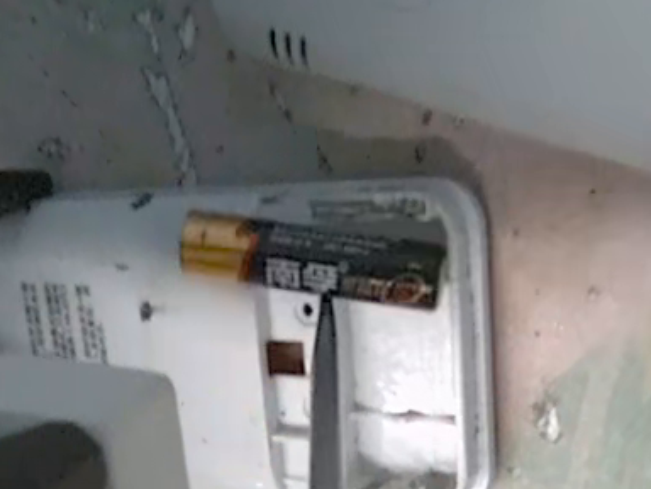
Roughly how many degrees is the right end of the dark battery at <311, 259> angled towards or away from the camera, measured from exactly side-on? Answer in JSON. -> {"direction": "towards", "degrees": 24}
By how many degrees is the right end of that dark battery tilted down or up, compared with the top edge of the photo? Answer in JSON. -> {"direction": "down", "degrees": 8}
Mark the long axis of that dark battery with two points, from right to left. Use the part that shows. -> <443, 278> and <180, 242>
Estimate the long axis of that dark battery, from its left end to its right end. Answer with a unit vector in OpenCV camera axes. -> x=0.91, y=0.11, z=-0.39
